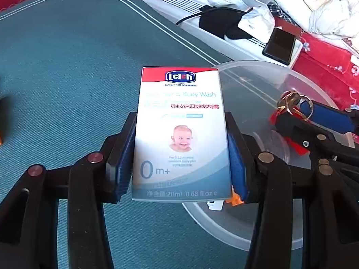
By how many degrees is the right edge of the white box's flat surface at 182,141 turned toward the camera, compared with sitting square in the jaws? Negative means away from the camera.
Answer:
-2
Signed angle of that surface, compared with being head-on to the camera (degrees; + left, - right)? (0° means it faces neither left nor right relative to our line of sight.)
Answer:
-4
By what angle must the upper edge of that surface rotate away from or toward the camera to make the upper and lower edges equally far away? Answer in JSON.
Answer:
{"turn": "toward", "degrees": 15}
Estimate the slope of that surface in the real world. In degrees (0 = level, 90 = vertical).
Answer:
12°.
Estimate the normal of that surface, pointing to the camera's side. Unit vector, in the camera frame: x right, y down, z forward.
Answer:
[0.05, -0.29, -0.95]
